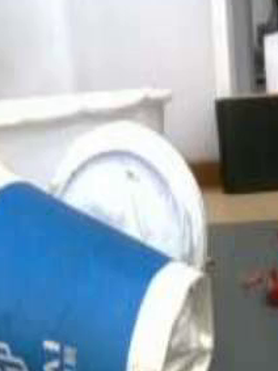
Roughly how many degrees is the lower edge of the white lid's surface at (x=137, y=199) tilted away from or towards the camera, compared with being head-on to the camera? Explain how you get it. Normal (right, down, forward): x=-0.09, y=-0.10, z=-0.99
Result: 5° towards the camera
